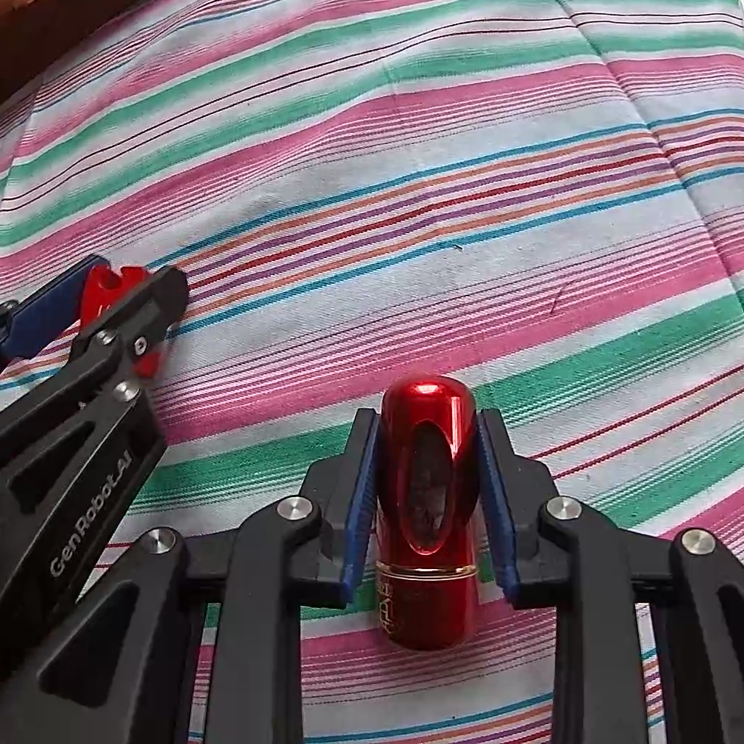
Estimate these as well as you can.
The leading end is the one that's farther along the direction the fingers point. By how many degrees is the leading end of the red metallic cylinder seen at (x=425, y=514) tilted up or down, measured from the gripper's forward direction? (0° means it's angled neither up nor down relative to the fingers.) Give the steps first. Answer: Ends: upper (x=428, y=376); lower (x=422, y=649)
Axis, lower to upper (right, down, forward): [0.05, -0.99, 0.14]
Fingers: [0.11, -0.40, 0.91]
Result: up by 58°
